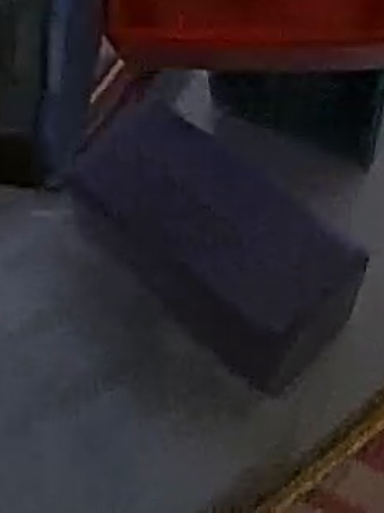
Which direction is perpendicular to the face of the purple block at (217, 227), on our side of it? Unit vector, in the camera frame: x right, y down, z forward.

(-0.11, -0.28, -0.95)

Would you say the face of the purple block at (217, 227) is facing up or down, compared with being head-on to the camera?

up

